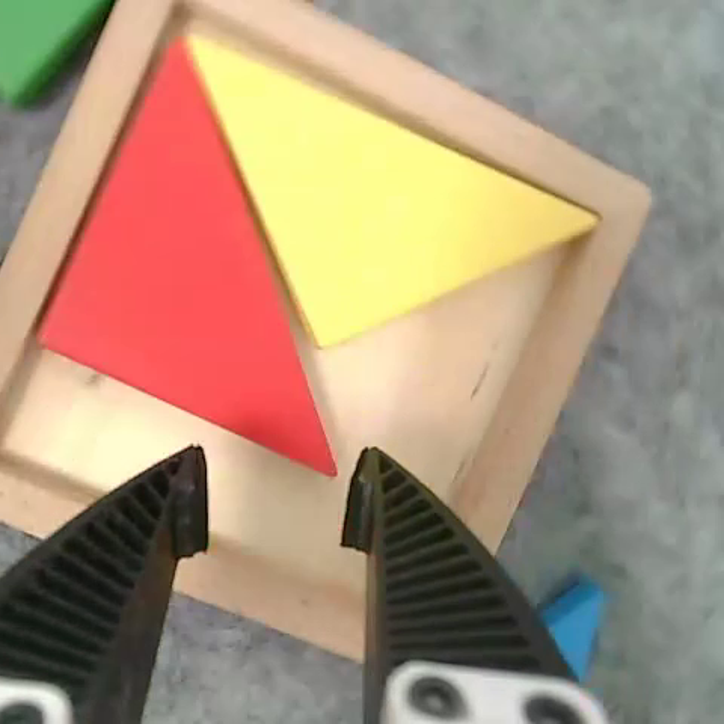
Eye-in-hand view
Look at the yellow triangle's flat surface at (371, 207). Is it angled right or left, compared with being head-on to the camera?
Right.
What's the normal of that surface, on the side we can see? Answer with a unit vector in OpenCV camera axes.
[0.29, 0.05, -0.95]
